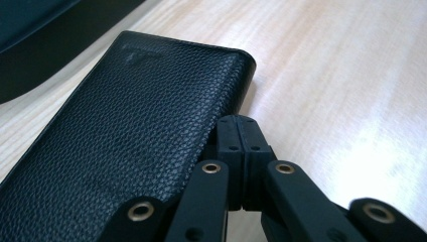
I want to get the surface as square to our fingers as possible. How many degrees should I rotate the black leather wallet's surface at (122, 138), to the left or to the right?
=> Turn it 11° right.
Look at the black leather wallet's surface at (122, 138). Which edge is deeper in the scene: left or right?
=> Left.
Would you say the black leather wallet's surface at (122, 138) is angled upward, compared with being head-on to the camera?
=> Yes.
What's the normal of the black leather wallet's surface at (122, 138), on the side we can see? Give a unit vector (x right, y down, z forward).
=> (-0.14, -0.44, -0.89)
